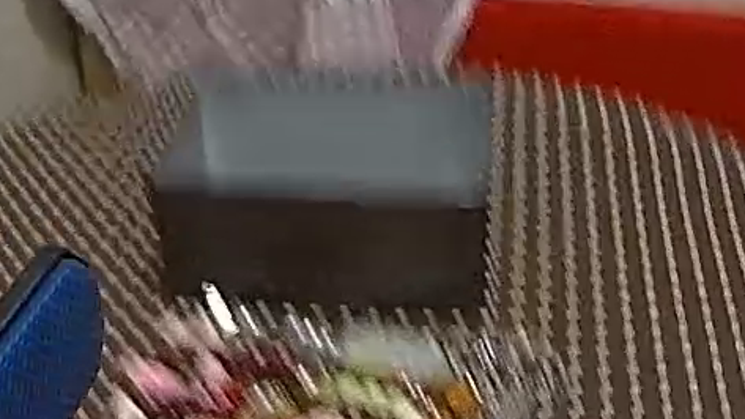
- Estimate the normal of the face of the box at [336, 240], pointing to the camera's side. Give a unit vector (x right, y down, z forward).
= [-0.09, 0.57, -0.82]
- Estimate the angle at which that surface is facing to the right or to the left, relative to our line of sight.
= To the left by 9 degrees
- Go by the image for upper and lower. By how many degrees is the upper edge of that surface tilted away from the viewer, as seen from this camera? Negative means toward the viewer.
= -37
